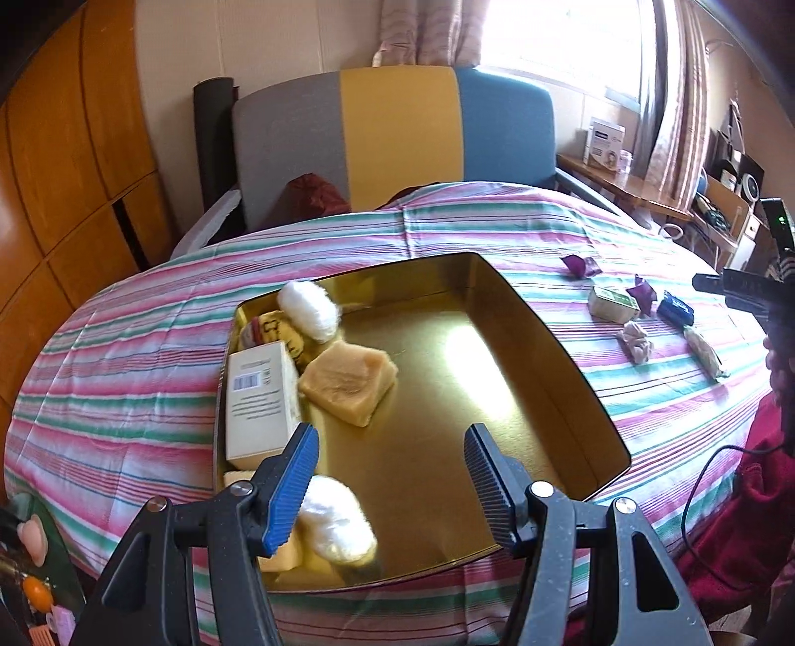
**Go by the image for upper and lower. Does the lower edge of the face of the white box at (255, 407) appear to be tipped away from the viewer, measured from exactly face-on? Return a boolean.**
false

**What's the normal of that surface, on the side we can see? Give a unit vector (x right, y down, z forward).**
[-0.02, -0.71, -0.70]

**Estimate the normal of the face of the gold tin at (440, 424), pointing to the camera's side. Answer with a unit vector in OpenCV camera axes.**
[-0.05, -0.73, -0.69]

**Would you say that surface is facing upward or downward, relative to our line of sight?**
up

